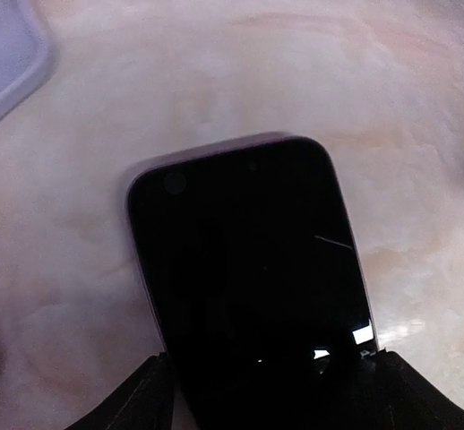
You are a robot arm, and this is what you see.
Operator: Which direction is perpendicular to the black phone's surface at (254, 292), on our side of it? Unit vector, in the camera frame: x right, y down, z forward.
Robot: [0.09, -0.12, -0.99]
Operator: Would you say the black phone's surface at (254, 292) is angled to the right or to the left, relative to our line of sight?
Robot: to the right
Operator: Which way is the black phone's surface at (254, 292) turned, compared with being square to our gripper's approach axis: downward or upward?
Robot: upward
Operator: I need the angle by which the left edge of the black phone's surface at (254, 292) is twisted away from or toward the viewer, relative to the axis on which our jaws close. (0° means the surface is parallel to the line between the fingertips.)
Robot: 12 deg toward the viewer
